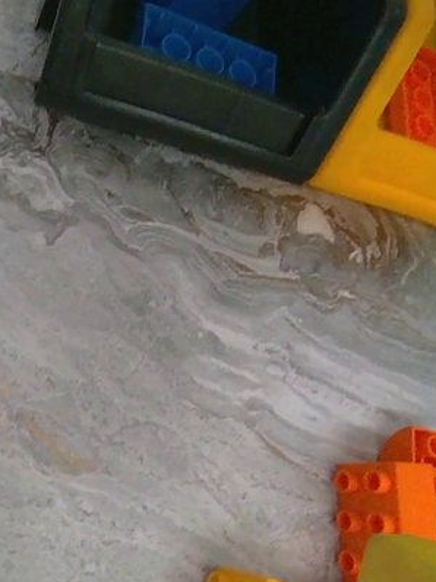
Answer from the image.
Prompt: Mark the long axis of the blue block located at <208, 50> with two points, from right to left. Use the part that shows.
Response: <281, 76> and <136, 24>

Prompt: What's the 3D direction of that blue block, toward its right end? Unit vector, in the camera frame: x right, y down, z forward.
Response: [0.87, 0.25, 0.43]

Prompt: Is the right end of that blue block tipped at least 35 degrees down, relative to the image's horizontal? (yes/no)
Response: no

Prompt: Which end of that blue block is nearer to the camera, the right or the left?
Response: left

